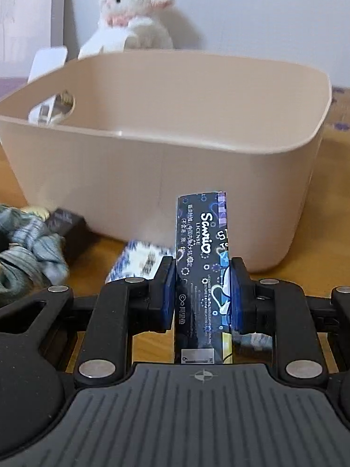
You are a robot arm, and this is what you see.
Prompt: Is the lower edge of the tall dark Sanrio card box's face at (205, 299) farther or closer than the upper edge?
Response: closer

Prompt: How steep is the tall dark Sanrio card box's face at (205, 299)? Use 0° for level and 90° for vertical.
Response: 11°

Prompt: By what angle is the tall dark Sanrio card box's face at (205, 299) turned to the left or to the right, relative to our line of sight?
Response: left by 7°

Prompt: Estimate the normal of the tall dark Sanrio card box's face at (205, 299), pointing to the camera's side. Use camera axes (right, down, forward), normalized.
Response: (-0.17, -0.60, -0.78)

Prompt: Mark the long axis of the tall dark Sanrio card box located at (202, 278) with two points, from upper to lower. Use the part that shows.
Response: (201, 192) and (204, 364)

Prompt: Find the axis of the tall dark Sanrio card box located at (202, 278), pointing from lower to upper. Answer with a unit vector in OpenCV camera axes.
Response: (0.03, -0.81, 0.59)

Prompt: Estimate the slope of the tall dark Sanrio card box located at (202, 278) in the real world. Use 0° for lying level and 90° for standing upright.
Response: 11°

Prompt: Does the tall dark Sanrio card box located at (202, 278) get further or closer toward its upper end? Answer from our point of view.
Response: further

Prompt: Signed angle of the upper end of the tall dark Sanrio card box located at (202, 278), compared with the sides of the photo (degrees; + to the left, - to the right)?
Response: 1

